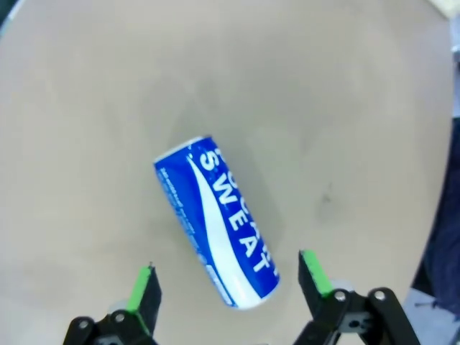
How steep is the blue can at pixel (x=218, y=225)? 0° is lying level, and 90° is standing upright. 1°.
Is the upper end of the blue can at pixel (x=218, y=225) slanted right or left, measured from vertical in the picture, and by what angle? Left by 26°.
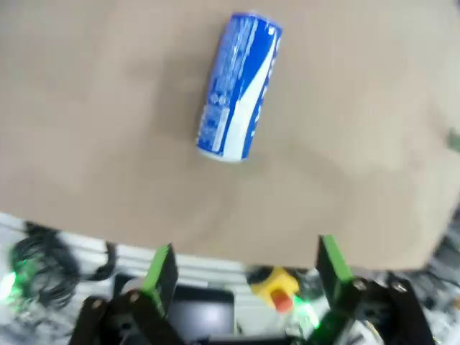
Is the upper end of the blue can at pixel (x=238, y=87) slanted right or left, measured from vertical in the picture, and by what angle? Right by 13°.
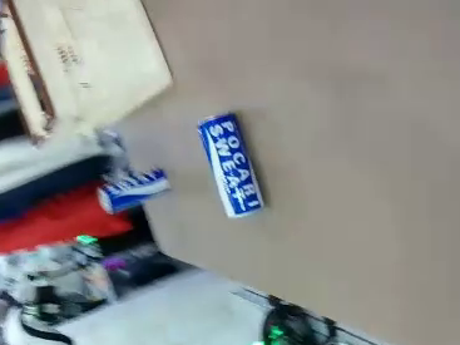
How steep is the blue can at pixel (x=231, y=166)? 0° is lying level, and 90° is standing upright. 2°.
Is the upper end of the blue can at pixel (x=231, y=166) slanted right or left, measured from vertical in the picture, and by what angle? Left by 18°.
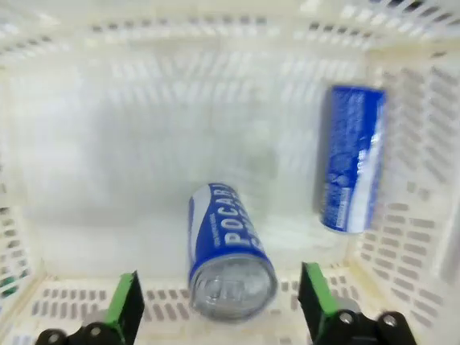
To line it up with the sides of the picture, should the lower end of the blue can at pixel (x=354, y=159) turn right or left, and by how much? Turn it right by 7°.
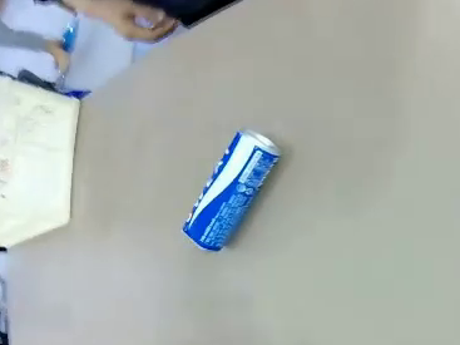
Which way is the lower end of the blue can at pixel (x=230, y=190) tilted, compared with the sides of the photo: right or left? Left.
